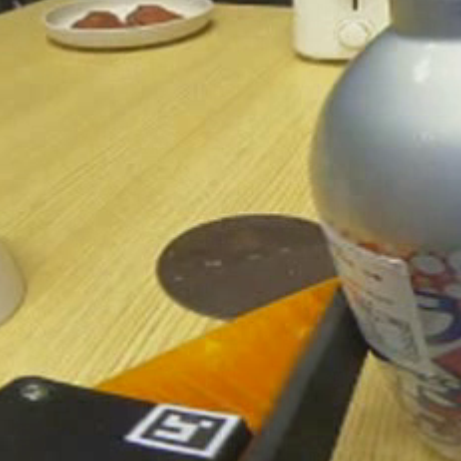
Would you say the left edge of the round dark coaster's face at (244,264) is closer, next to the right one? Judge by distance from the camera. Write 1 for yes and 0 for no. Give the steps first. Normal (right, down, forward): [-0.15, -0.81, -0.57]
Result: 0
